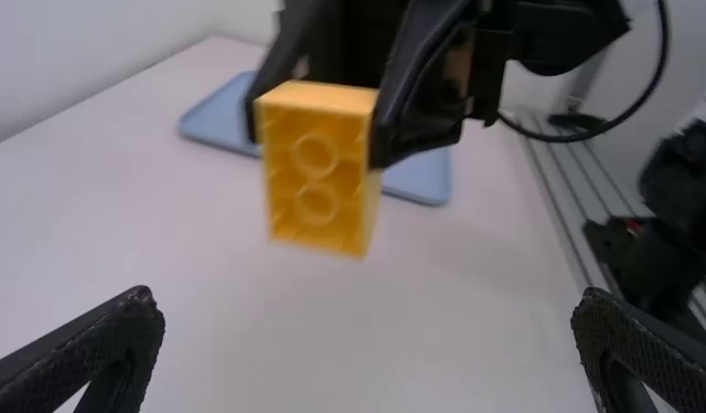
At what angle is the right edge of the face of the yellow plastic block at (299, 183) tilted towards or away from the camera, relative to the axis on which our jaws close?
Towards the camera by 16°
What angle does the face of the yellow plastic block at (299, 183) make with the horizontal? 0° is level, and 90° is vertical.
88°
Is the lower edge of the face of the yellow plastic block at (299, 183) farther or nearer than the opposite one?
Farther
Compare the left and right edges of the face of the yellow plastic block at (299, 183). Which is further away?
The left edge
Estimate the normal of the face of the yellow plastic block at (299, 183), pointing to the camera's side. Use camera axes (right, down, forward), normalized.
x=-0.29, y=0.48, z=-0.83
